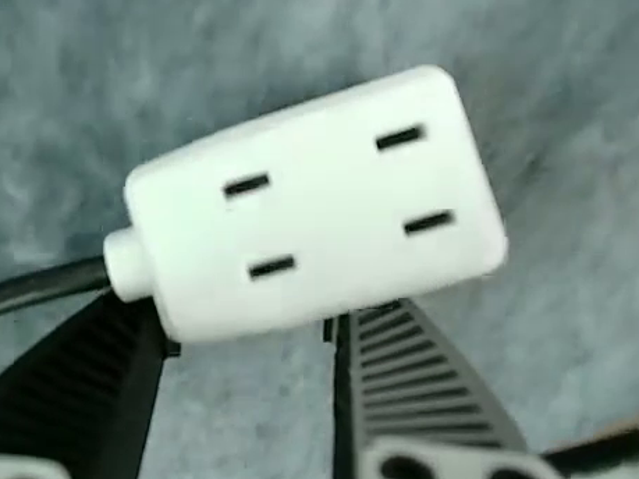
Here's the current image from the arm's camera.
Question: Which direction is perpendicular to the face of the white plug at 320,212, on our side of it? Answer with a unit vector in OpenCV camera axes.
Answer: (0.07, 0.30, -0.95)

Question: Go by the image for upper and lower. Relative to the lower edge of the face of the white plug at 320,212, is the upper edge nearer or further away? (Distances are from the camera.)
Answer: Nearer

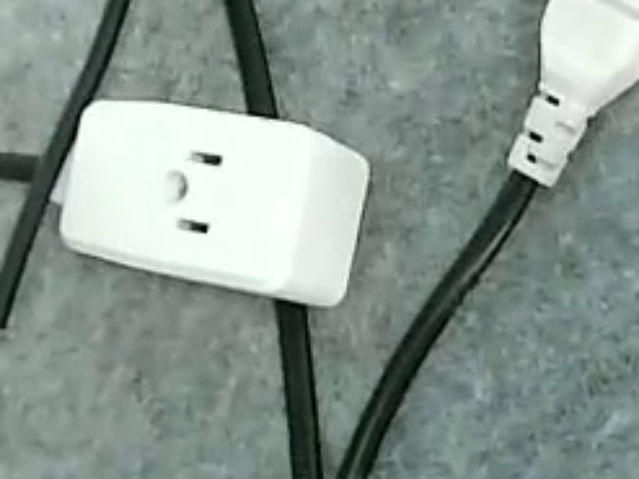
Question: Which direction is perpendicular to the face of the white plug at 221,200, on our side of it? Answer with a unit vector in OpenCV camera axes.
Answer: (-0.54, -0.22, -0.81)

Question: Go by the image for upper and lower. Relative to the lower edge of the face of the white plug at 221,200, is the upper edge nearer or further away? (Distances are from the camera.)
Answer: Further away

